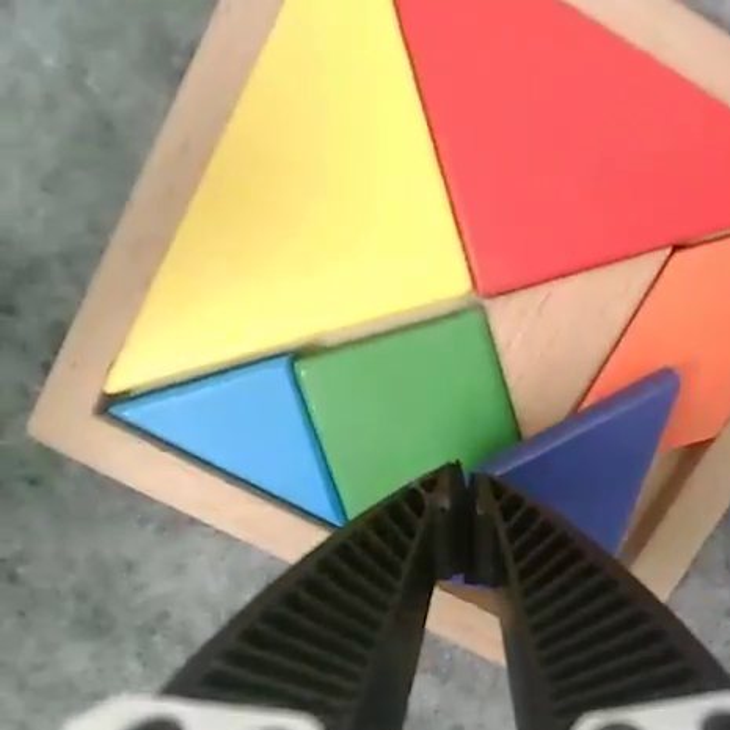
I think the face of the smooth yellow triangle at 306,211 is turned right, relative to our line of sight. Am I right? No
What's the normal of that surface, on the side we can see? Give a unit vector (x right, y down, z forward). [-0.17, 0.18, -0.97]
